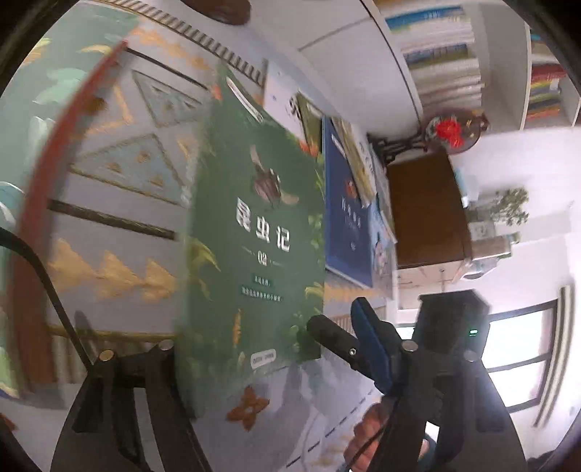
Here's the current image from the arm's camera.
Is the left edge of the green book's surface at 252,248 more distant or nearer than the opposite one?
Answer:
Nearer.
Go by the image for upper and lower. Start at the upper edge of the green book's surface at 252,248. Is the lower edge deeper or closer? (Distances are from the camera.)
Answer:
Closer.
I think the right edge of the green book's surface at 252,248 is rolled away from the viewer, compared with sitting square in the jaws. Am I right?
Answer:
Yes.
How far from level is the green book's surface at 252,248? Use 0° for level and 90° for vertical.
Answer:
1°.
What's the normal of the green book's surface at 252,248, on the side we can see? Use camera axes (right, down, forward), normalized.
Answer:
x=0.78, y=-0.16, z=-0.60
